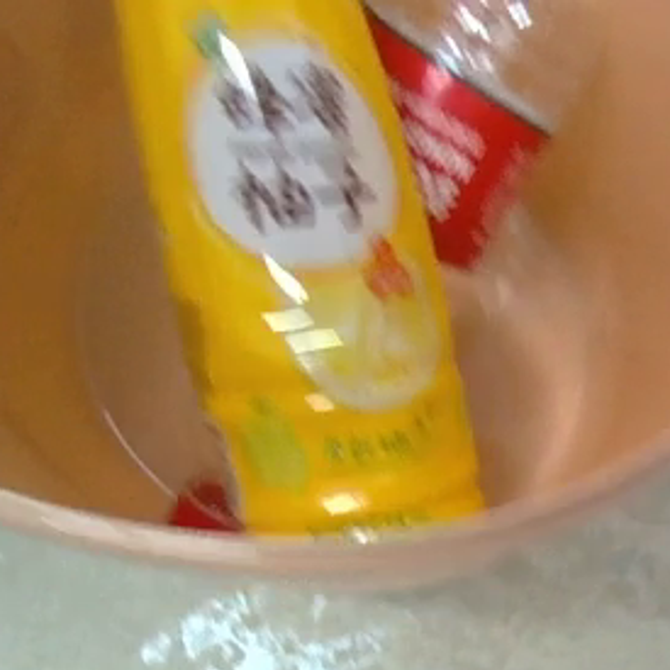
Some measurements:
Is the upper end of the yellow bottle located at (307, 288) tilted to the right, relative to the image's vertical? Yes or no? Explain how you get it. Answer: Ends: upper (249, 1); lower (357, 536)
Result: No
